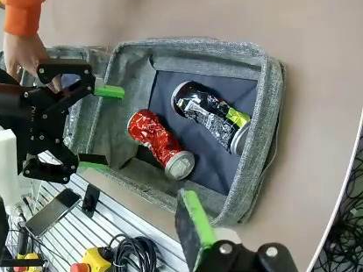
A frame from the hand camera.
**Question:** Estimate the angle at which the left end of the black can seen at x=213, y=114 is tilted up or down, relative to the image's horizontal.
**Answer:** 37 deg up

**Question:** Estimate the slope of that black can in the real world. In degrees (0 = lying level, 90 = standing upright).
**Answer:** 4 deg

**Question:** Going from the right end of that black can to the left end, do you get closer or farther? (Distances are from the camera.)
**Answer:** farther

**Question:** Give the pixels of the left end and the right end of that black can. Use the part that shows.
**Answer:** x=176, y=87 and x=249, y=142

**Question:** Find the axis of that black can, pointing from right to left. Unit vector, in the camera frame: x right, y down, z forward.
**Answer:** x=-0.58, y=-0.51, z=0.64

